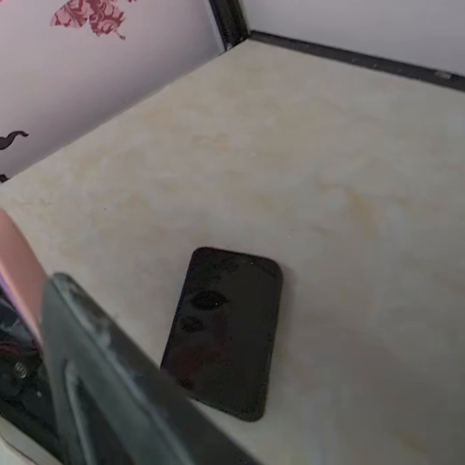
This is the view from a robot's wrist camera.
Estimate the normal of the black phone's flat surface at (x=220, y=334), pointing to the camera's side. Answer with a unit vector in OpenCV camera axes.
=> (-0.18, -0.67, -0.72)
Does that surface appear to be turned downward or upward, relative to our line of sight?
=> Upward
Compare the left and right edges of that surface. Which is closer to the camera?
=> The right edge
